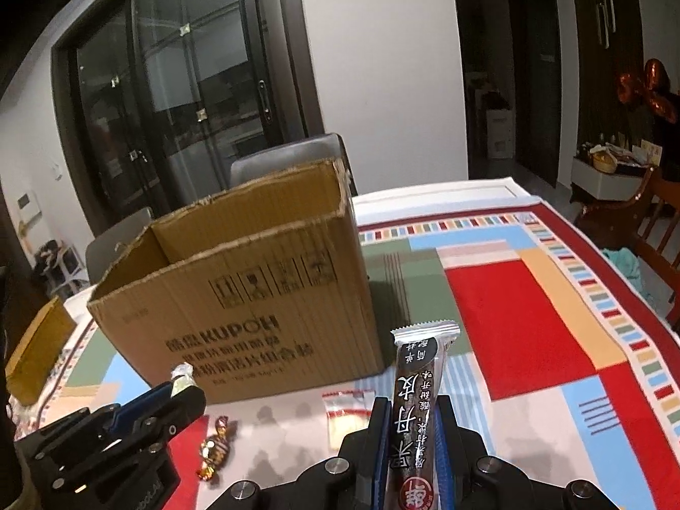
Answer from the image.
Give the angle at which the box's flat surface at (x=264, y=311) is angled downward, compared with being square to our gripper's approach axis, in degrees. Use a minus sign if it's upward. 30
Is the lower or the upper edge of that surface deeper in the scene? lower
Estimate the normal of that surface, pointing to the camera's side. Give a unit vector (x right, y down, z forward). x=0.02, y=0.52, z=-0.85
